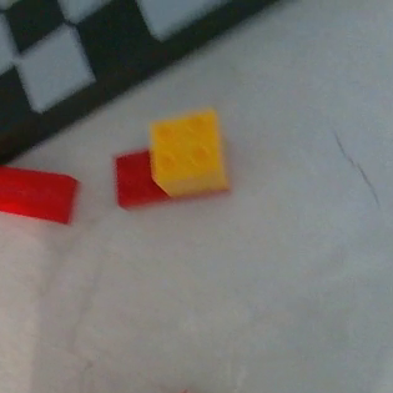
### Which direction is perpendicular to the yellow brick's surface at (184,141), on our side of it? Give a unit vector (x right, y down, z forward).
[-0.14, -0.18, -0.97]

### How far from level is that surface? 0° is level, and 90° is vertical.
1°.

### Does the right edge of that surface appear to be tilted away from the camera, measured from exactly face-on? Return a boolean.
False

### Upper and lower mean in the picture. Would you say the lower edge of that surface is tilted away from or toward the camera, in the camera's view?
Toward.

